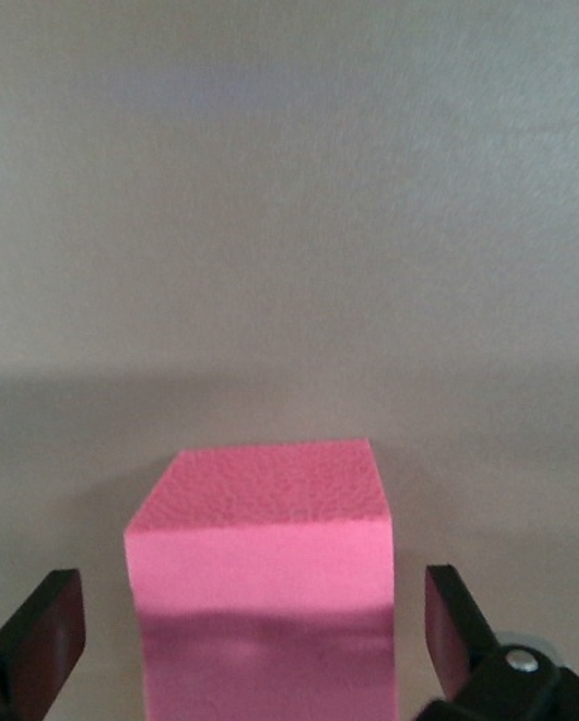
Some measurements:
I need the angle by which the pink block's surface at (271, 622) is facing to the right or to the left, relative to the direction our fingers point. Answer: Left by 3 deg
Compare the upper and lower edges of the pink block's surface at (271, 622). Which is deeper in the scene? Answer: Lower
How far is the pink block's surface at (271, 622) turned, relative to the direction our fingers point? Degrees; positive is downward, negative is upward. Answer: 1
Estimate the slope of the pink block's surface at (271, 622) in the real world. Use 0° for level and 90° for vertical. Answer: 2 deg
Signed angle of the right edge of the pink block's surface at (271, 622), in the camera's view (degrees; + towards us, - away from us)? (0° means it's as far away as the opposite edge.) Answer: 5
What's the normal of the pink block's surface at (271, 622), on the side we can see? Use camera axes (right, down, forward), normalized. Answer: x=-0.05, y=0.12, z=-0.99
